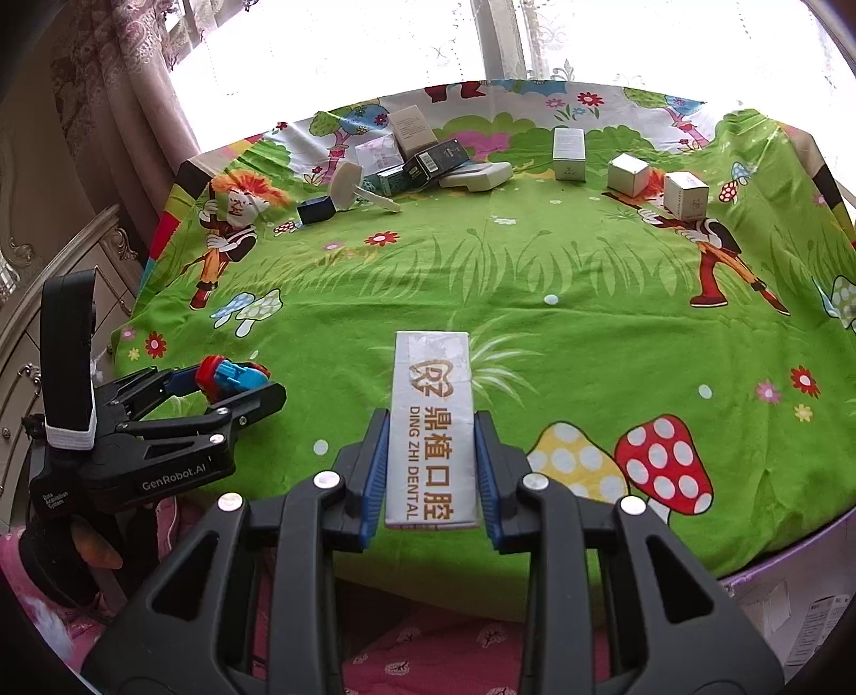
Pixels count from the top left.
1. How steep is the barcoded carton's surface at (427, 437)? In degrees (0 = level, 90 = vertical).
14°
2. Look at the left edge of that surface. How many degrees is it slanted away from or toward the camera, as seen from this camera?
0°
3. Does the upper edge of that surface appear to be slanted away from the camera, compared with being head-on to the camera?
Yes
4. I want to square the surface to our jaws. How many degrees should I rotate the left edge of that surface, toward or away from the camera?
Turn it 1° away from the camera
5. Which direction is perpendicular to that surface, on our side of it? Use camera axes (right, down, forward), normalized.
(0.00, -0.56, -0.83)
